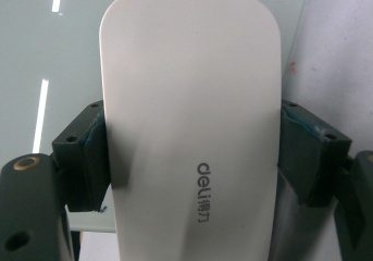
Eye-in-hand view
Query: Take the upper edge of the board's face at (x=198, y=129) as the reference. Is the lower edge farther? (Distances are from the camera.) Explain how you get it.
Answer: Normal (right, down, forward): [0.09, 0.18, -0.98]
Result: yes
